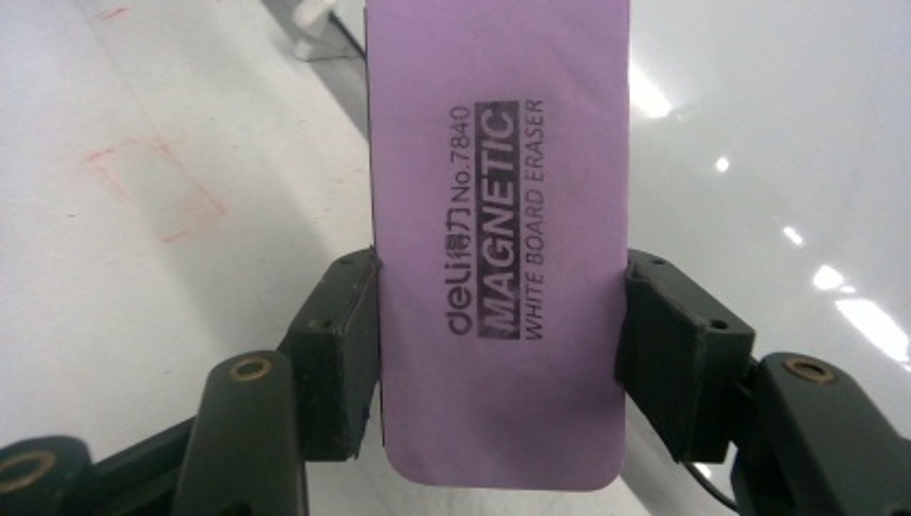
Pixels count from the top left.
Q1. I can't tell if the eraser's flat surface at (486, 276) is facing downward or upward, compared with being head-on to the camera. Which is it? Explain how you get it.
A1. Normal (right, down, forward): x=-0.07, y=0.13, z=-0.99
Result: Down.

